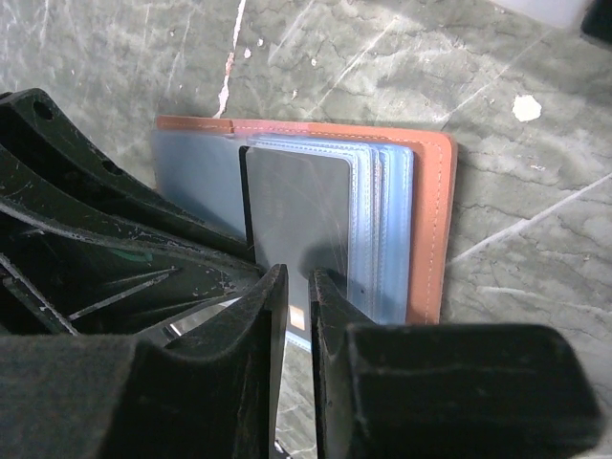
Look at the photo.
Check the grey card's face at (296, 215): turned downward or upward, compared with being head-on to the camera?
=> down
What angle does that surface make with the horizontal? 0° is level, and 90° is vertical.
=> 1°
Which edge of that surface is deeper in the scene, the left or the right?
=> left
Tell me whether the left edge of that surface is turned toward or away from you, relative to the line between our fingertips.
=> away
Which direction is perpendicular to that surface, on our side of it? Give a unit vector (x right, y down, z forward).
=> x=-0.60, y=0.29, z=-0.74
